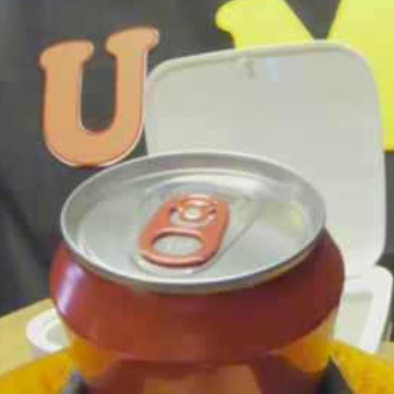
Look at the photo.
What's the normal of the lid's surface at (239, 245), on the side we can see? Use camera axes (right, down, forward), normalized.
(-0.05, -0.77, -0.64)
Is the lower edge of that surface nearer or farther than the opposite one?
Nearer
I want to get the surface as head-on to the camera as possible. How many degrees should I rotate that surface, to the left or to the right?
0 deg
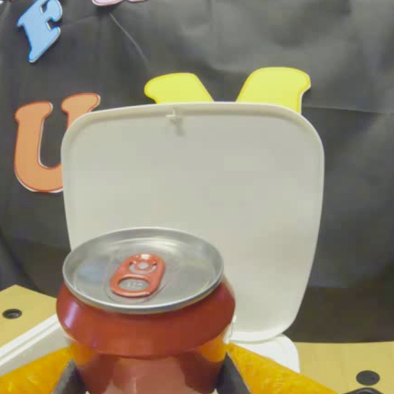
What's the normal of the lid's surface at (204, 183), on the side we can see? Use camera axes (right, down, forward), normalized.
(-0.22, 0.15, -0.96)
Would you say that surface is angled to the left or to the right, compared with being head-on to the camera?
Left
